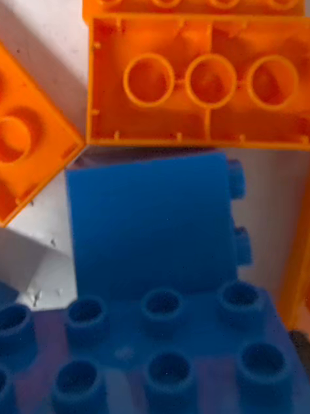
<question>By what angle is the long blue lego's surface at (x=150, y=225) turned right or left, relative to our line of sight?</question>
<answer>2 deg right</answer>
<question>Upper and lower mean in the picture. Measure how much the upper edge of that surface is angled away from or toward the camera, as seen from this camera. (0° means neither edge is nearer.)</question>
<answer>15 deg toward the camera</answer>
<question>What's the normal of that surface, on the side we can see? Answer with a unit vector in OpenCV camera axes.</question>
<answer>x=0.04, y=0.22, z=-0.98</answer>
